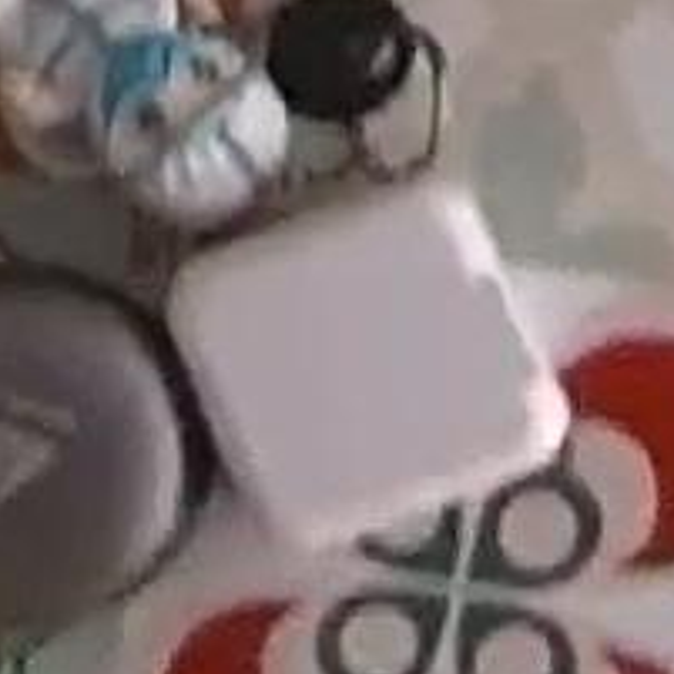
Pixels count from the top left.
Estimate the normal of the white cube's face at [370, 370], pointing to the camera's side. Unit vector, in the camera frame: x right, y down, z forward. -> (-0.12, -0.01, -0.99)
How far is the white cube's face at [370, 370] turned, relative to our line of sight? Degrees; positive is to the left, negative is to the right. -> 6
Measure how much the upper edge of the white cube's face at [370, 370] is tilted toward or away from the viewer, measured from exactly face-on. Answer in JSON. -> {"direction": "none", "degrees": 0}
